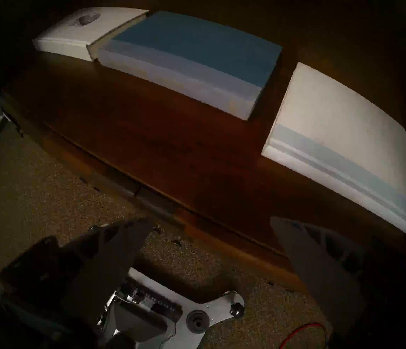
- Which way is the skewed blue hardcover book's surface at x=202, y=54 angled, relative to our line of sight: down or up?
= Up
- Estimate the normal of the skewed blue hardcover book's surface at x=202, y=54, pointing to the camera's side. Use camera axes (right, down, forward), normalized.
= (0.04, -0.39, -0.92)
